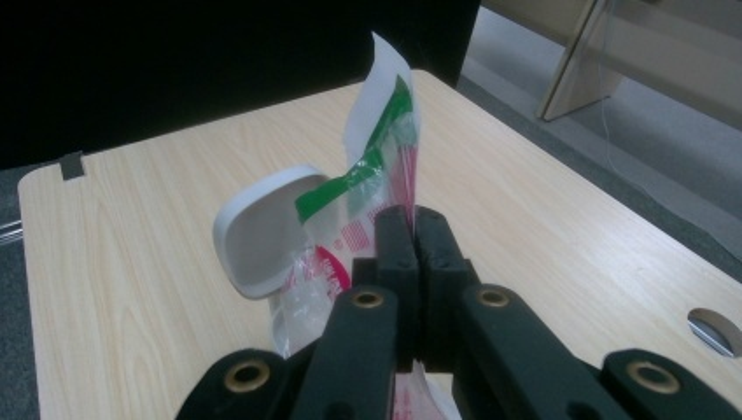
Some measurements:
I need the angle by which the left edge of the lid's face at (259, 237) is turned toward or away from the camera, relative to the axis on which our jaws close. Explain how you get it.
Normal (right, down, forward): x=0.70, y=0.56, z=-0.45
Line between the fingertips: x=1.00, y=0.01, z=0.01
Result: toward by 44 deg
